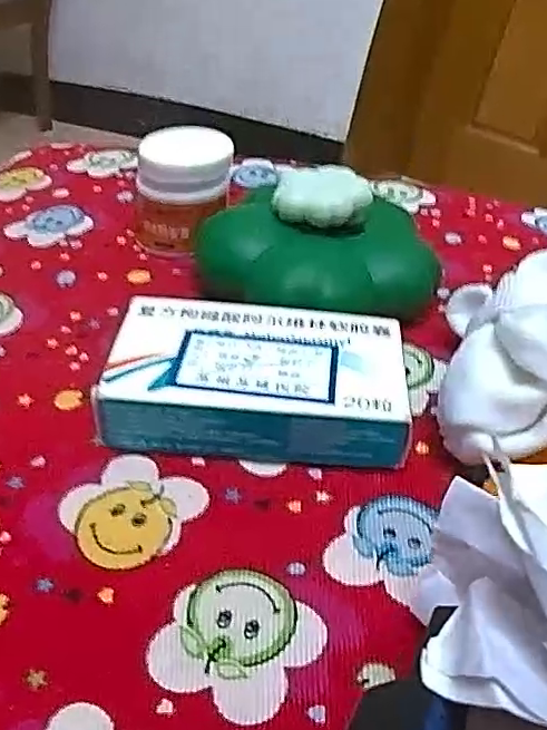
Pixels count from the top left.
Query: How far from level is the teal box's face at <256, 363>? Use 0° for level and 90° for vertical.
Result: 0°
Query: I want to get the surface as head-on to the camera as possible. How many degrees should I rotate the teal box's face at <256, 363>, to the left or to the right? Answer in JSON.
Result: {"turn": "left", "degrees": 4}
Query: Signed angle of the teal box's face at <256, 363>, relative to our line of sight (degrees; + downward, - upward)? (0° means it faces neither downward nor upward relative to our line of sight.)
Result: -52
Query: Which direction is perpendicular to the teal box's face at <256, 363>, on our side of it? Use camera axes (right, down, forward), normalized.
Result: x=0.06, y=-0.79, z=-0.61
